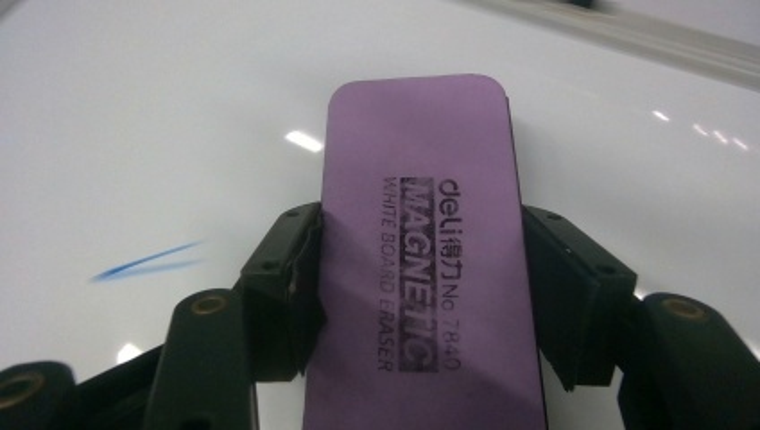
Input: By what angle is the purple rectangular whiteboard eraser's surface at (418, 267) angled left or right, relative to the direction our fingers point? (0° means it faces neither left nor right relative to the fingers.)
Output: Left by 8 degrees
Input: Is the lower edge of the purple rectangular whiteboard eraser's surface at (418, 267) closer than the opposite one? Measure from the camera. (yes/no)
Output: Yes
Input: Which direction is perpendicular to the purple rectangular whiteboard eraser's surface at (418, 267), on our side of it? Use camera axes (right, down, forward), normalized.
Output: x=-0.11, y=-0.29, z=-0.95
